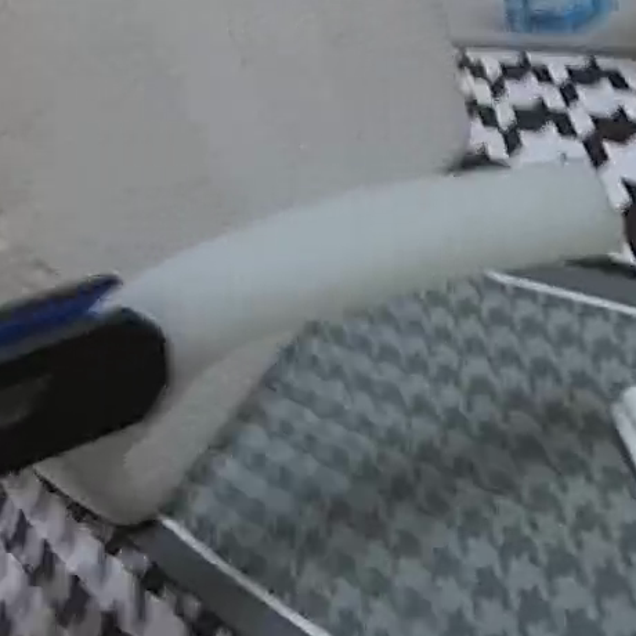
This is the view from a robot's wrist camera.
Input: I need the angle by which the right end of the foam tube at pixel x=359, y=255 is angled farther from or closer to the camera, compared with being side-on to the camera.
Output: closer by 6 deg
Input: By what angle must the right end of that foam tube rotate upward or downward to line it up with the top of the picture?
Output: turn it down by 16 deg
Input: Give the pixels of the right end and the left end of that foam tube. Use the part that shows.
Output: x=616, y=193 and x=111, y=337
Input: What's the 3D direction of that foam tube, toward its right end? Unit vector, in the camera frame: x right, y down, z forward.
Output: x=0.95, y=-0.25, z=-0.15
